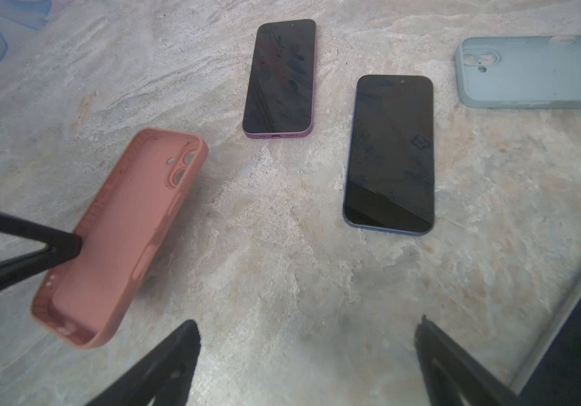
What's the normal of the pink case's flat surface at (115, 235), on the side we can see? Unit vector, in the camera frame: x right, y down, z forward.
(-0.22, -0.38, -0.90)
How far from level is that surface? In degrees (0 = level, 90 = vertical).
3°
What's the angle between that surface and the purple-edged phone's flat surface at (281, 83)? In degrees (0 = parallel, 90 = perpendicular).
3°
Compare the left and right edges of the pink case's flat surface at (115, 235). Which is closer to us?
The right edge
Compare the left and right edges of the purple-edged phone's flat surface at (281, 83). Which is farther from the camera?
The left edge
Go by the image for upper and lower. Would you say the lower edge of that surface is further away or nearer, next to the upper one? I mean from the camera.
Nearer
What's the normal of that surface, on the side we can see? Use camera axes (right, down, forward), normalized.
(-0.19, -0.34, -0.92)
